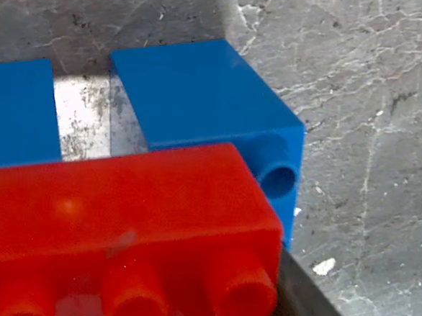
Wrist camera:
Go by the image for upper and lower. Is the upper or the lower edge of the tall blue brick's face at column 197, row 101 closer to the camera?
Lower.

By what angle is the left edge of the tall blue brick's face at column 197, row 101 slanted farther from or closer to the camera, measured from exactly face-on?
7° closer.

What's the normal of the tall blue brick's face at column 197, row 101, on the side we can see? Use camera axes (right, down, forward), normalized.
(0.08, -0.79, -0.61)

